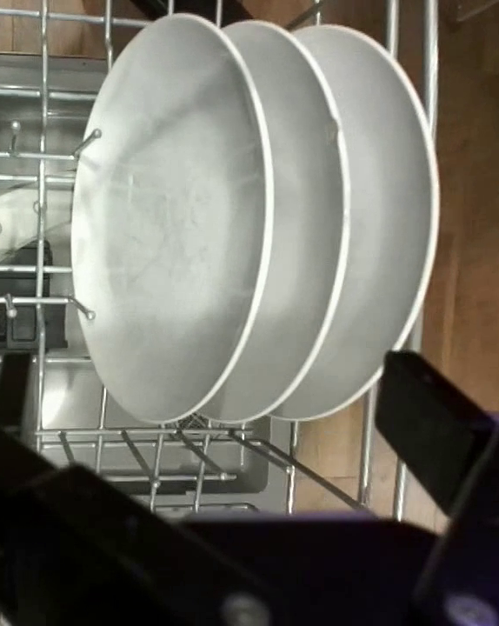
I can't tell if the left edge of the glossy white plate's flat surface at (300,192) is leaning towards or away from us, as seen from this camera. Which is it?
away

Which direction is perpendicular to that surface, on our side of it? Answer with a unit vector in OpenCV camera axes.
x=-0.79, y=0.05, z=-0.61

